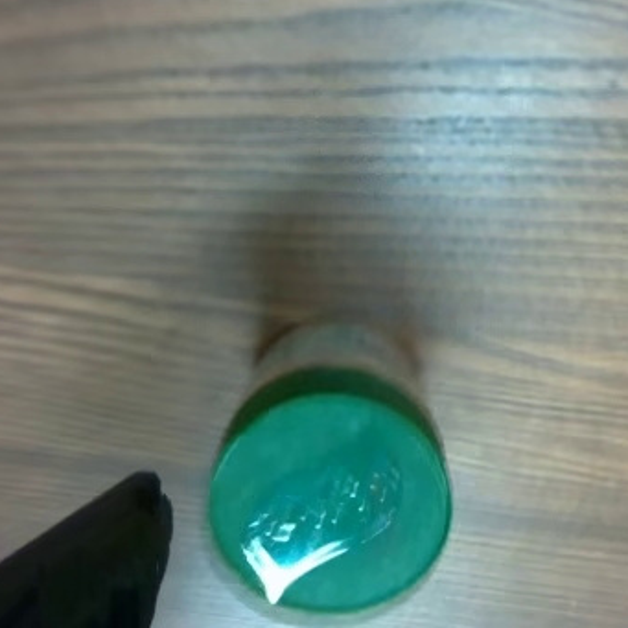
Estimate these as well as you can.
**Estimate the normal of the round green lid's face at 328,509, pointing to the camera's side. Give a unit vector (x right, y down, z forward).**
(-0.06, 0.23, -0.97)

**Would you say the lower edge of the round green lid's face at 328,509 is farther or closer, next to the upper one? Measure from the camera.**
farther

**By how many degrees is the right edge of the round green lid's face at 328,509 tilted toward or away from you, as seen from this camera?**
toward me by 2°

